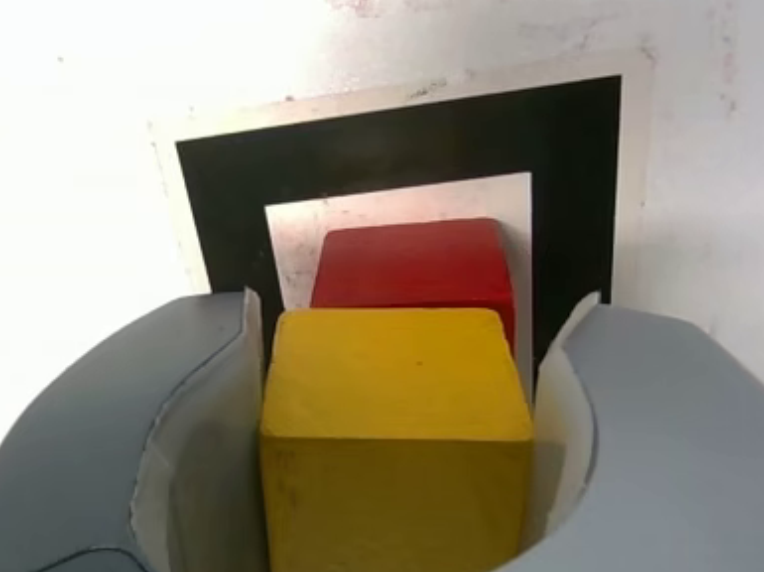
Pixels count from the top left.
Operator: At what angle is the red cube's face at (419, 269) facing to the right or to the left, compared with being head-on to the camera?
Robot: left by 6°
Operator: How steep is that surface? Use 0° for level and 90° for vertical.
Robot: 89°
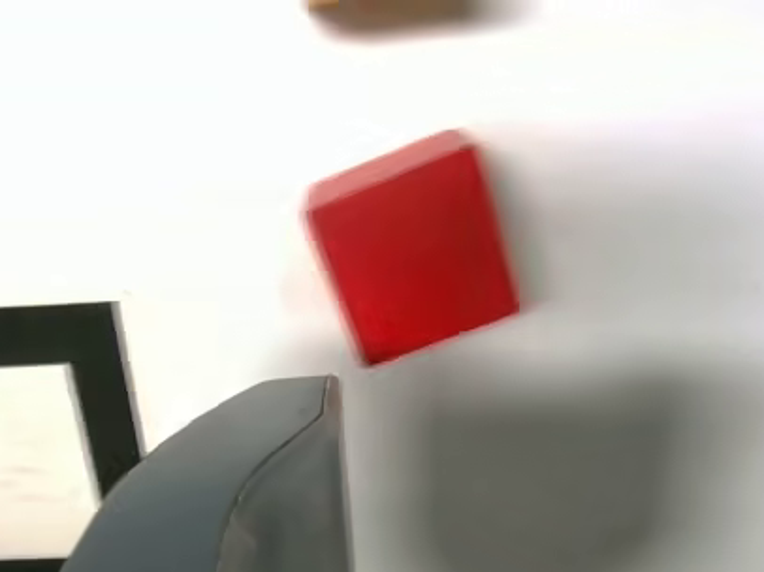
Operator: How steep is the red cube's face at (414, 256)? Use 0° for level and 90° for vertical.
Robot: 3°
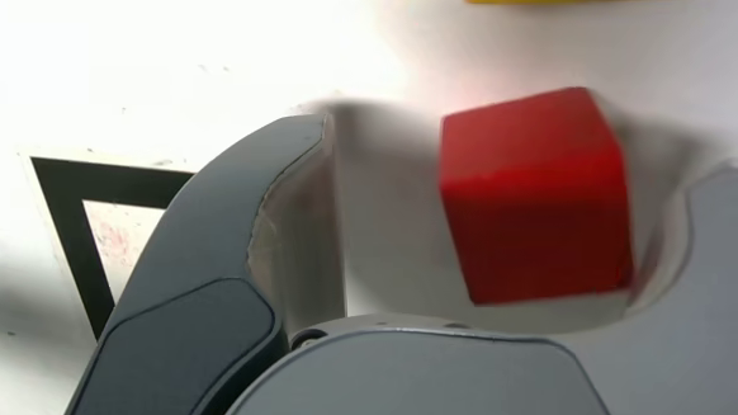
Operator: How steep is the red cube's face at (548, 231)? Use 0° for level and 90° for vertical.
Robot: 2°
